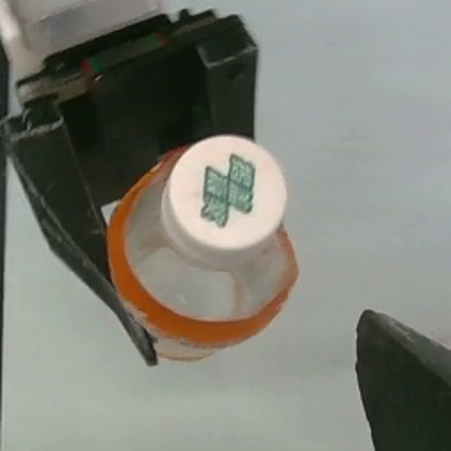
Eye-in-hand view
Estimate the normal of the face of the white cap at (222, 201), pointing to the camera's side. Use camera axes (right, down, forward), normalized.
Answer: x=0.18, y=-0.26, z=-0.95
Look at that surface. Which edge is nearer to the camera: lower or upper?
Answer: Lower.
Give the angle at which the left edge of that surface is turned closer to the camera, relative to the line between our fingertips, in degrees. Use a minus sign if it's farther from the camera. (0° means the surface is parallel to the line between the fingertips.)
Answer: 6
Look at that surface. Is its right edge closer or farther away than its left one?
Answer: Farther away.
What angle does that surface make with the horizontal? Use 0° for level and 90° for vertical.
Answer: 24 deg.
